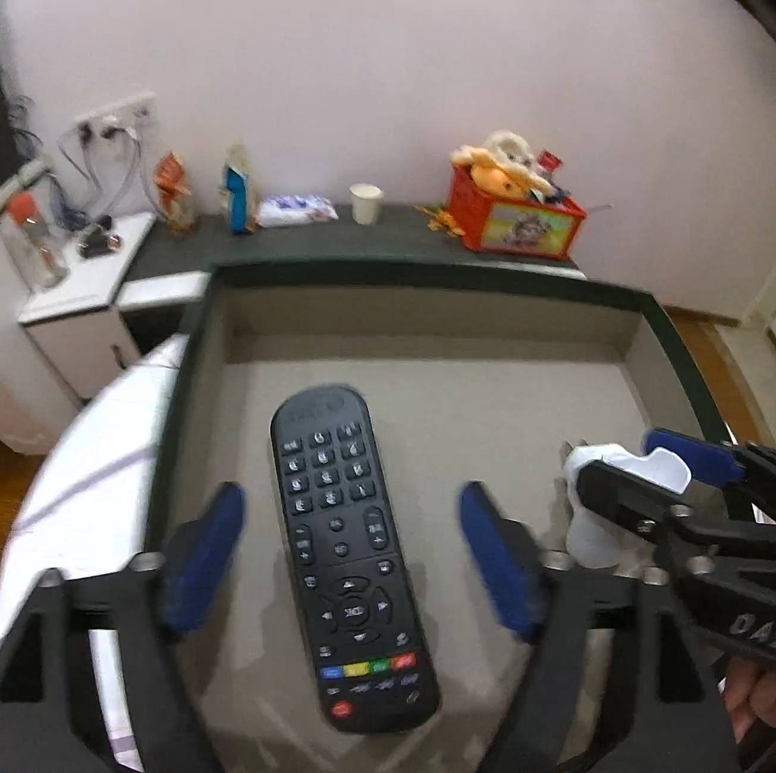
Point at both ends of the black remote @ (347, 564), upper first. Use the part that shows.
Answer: (314, 387) and (385, 734)
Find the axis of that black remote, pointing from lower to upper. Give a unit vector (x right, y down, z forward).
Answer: (-0.24, -0.84, 0.49)
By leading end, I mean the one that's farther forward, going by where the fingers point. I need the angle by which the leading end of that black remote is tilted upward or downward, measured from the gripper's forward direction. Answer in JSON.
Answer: {"direction": "up", "degrees": 44}
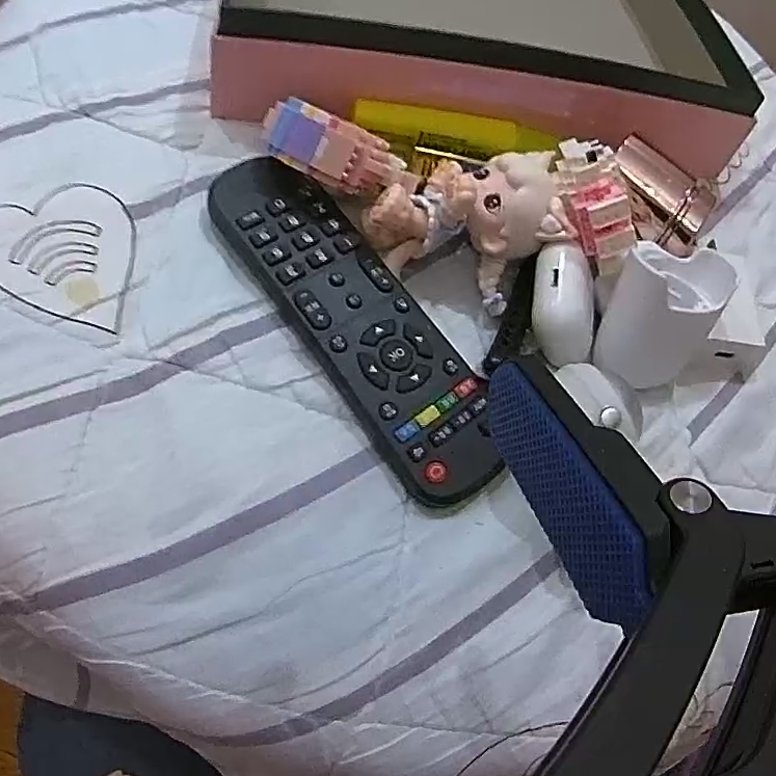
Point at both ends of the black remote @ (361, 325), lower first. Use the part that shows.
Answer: (481, 488) and (239, 161)
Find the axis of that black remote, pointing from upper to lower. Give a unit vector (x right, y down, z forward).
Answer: (0.58, 0.80, -0.13)
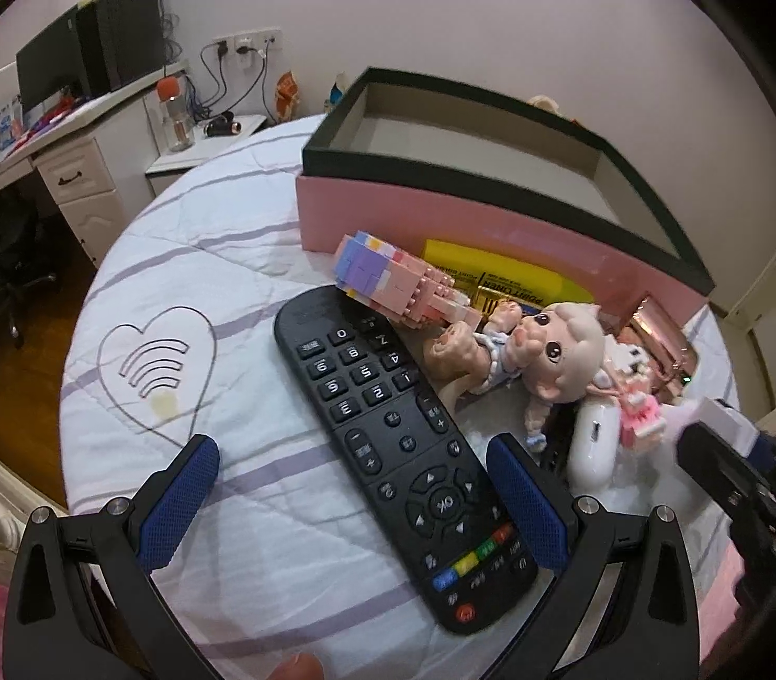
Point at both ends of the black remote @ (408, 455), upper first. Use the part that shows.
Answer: (312, 287) and (502, 617)
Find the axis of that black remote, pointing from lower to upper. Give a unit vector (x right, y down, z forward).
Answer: (-0.50, -0.78, 0.36)
